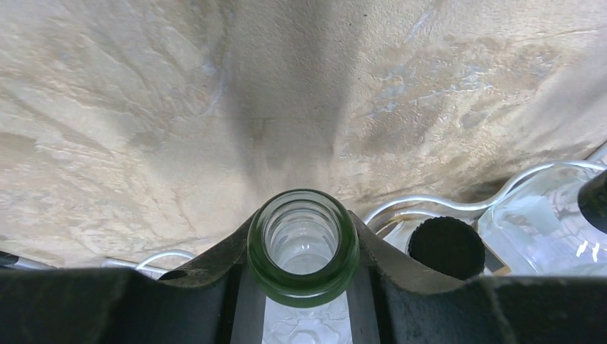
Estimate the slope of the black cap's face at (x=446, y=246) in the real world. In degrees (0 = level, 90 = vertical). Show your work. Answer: Normal (right, down, forward): (-0.23, -0.30, -0.93)
Up: (0.15, 0.88, -0.46)
Result: 83 degrees
